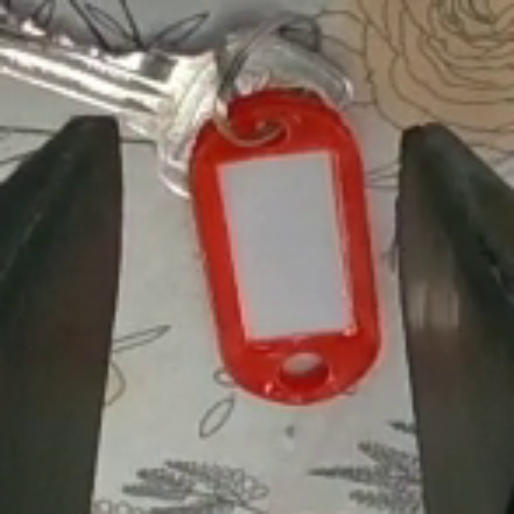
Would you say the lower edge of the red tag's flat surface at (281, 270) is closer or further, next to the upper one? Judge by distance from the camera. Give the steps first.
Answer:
Normal (right, down, forward): (0.10, 0.60, -0.79)
Result: Further
